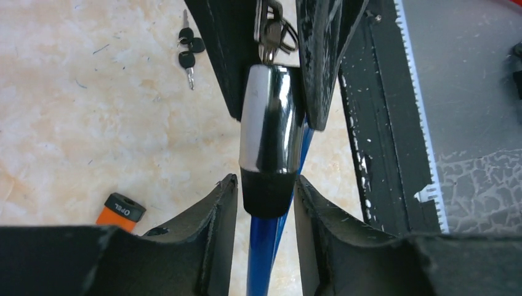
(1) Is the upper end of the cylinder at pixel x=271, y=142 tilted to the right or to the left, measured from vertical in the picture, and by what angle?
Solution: 4° right
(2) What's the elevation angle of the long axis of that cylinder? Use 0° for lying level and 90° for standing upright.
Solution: 19°
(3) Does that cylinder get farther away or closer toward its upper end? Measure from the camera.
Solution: closer
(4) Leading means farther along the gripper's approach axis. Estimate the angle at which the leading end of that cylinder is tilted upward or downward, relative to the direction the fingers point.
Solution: 54° up
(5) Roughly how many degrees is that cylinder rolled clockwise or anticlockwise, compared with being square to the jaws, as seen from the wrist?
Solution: 5° clockwise
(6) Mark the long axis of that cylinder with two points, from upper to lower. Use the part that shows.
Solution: x=277, y=65 and x=265, y=218
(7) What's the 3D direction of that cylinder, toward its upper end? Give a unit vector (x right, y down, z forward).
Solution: x=0.07, y=-0.97, z=-0.24
